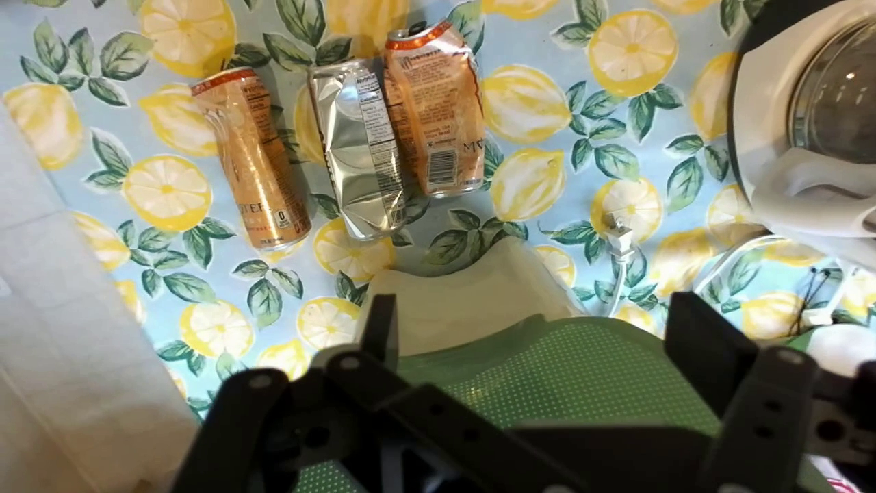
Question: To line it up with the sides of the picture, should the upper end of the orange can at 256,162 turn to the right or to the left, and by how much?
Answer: Turn it 18 degrees right.

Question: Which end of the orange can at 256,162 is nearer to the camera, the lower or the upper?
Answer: Upper.

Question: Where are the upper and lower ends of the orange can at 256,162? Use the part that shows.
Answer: 227,70 and 283,246

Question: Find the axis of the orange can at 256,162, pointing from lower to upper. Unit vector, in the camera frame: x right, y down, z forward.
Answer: x=-0.17, y=-0.91, z=-0.39

